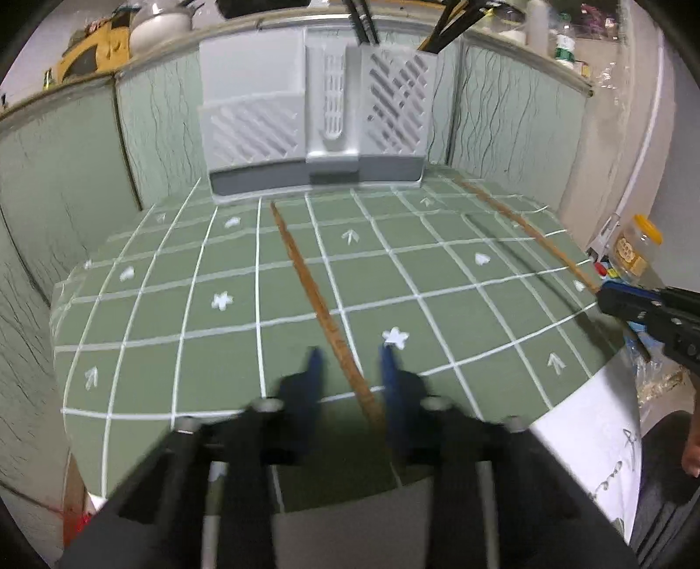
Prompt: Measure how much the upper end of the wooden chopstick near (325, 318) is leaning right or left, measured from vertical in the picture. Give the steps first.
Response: Ends: upper (271, 202); lower (383, 431)
Result: 26 degrees left.

